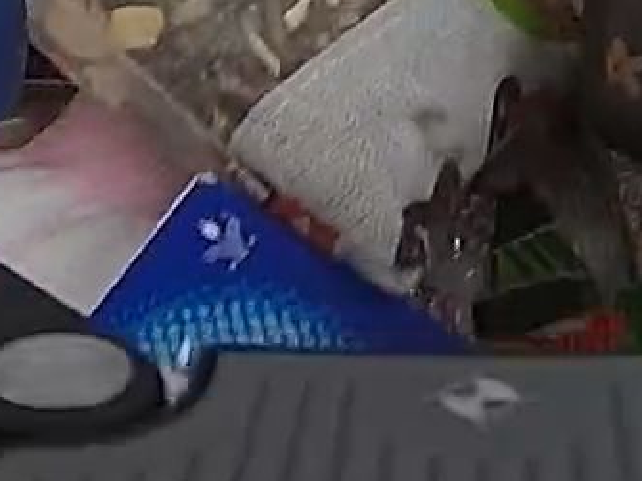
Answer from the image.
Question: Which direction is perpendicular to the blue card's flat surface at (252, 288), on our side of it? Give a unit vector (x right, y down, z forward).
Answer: (0.20, -0.36, -0.91)

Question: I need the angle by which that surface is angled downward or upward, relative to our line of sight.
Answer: Up by 19°.

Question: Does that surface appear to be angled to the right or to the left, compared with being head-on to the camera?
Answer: Right.

